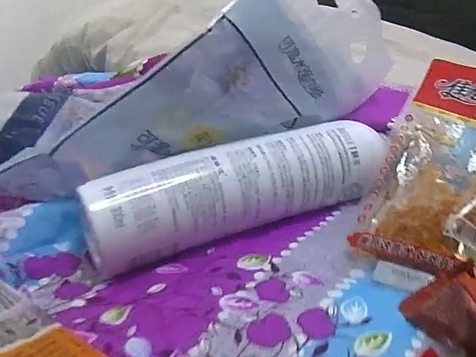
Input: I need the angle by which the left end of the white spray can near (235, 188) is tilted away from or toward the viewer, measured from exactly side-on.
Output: 25 degrees toward.
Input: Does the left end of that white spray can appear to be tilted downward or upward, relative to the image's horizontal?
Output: Down.
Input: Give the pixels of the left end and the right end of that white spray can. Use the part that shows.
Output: (85, 240) and (389, 151)
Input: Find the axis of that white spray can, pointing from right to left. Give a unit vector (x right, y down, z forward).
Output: x=-0.88, y=0.24, z=-0.40
